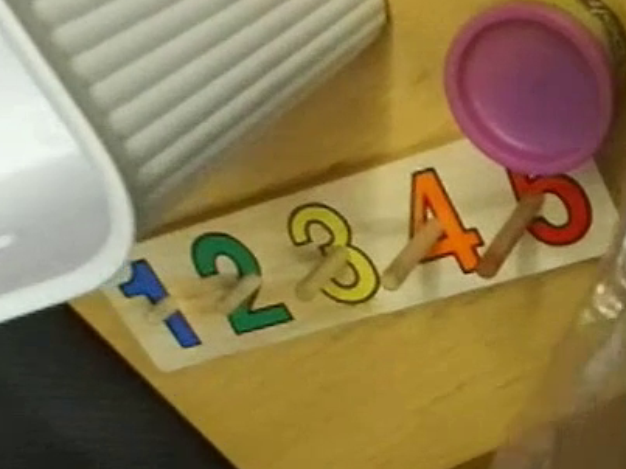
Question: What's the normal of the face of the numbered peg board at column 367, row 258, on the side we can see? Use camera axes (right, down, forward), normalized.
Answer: x=-0.48, y=0.42, z=-0.77

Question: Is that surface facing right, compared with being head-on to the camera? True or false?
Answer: False.

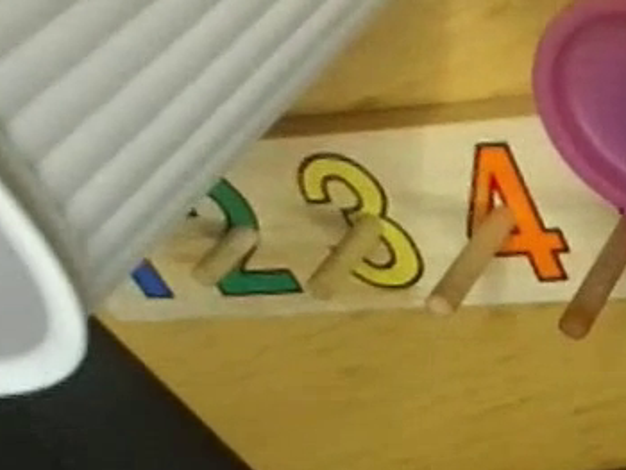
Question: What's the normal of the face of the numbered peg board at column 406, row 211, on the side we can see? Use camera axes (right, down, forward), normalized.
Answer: x=-0.50, y=0.53, z=-0.68

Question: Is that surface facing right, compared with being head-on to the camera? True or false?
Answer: False.

